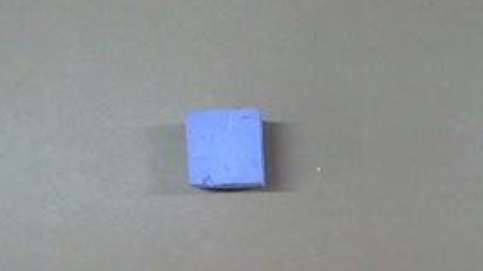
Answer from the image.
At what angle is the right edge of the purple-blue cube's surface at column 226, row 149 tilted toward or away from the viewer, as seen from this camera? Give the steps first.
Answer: Normal (right, down, forward): (-0.06, -0.09, -0.99)
Result: Toward by 5 deg
